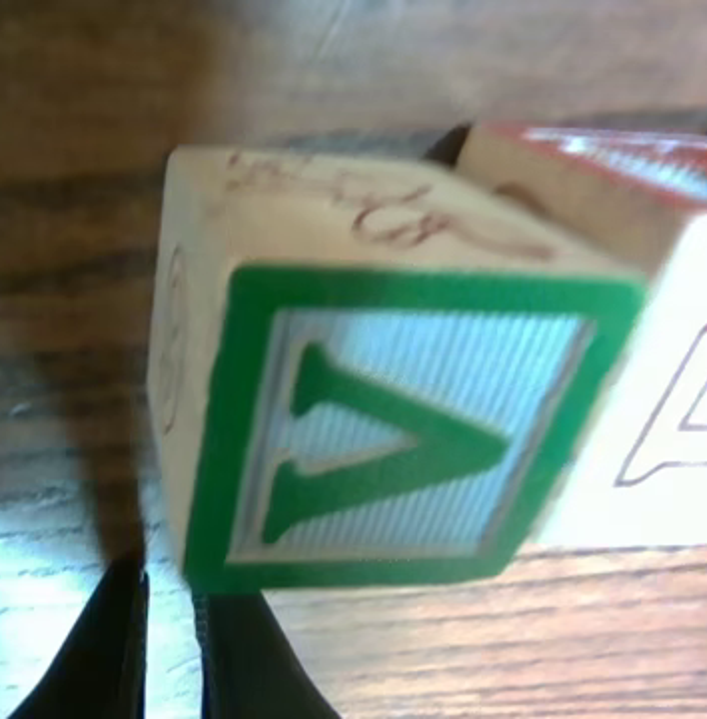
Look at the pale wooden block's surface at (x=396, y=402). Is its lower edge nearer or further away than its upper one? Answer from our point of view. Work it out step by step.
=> Normal (right, down, forward): (0.32, 0.46, -0.83)
Result: further away
